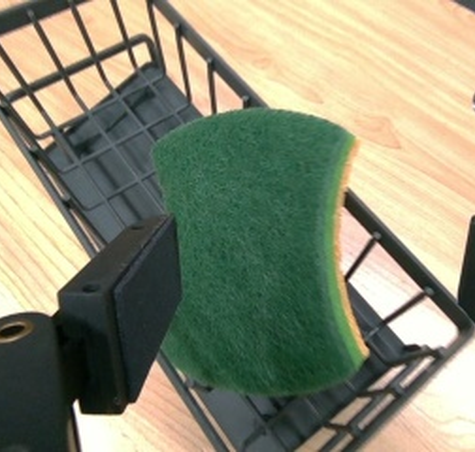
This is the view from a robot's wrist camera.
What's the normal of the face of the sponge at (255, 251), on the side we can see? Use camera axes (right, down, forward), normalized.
(-0.42, 0.00, -0.91)
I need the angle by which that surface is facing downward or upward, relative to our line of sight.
Down by 4°.
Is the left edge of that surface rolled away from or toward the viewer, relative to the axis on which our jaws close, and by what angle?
Away by 19°.
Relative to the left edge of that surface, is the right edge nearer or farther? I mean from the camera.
Nearer.
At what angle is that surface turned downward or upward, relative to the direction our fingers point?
Up by 18°.
